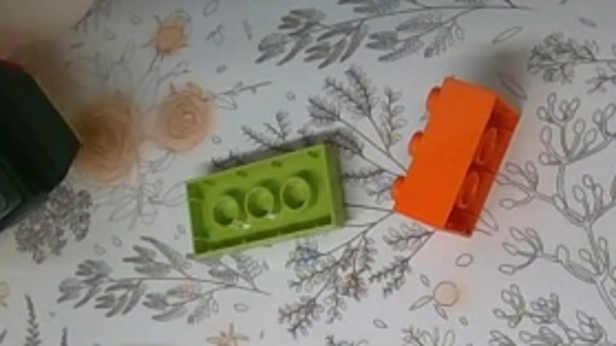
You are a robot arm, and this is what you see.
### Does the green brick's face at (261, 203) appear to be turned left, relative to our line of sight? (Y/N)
Y

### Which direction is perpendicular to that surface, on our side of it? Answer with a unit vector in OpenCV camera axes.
[-0.44, -0.11, -0.89]

